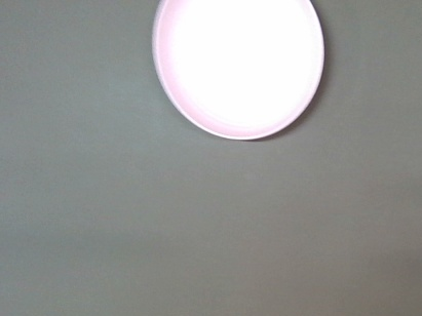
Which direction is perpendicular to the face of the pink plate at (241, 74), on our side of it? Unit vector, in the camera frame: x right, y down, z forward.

(-0.34, 0.03, -0.94)

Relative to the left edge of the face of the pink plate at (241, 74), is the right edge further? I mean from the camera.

No.

